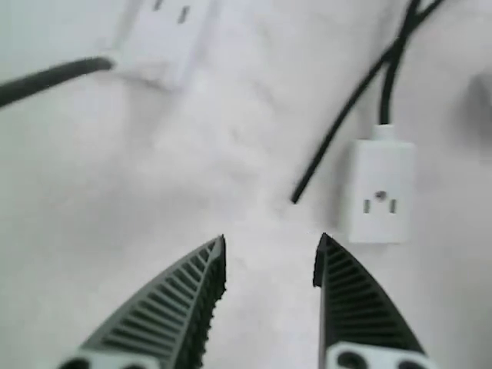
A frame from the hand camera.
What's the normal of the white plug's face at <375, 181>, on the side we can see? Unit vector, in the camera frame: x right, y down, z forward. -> x=0.00, y=0.25, z=-0.97
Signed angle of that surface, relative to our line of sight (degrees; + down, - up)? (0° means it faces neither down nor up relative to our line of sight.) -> 15
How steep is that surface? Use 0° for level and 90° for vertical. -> 5°
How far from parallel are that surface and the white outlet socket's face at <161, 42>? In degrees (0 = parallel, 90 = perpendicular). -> 6°
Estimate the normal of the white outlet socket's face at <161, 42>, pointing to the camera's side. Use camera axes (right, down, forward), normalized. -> x=0.00, y=0.35, z=-0.94
